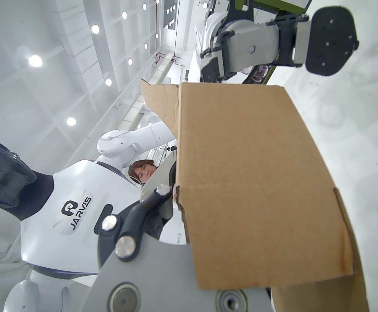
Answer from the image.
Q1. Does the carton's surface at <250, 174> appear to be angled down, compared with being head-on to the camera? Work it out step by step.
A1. Normal (right, down, forward): x=0.03, y=-0.47, z=-0.88
Result: no

